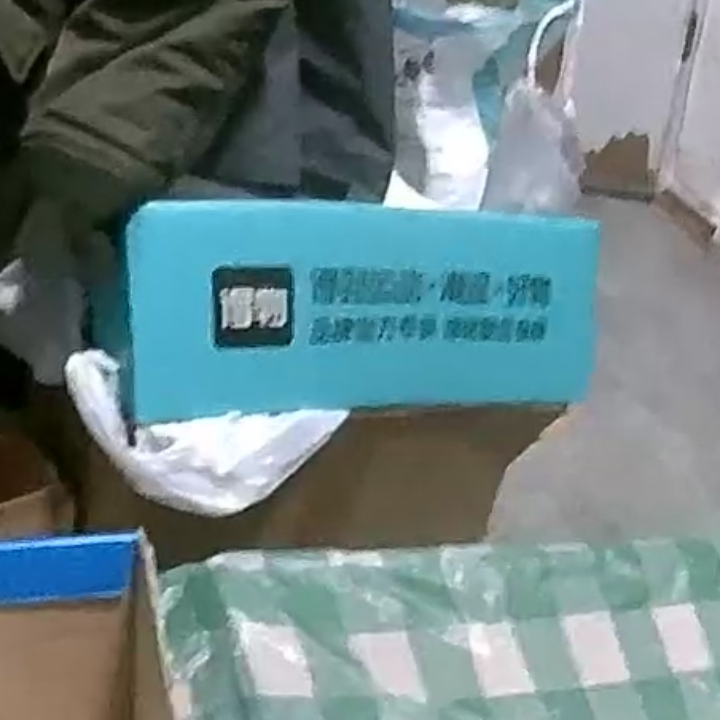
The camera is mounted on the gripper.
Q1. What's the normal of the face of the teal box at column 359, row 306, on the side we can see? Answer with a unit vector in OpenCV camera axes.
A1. [0.45, 0.26, -0.86]

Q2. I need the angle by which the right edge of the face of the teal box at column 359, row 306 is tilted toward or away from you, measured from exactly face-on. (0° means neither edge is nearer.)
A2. Away from me by 27 deg.

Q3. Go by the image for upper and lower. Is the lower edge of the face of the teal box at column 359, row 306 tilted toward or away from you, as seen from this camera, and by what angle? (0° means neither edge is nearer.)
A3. Away from me by 14 deg.

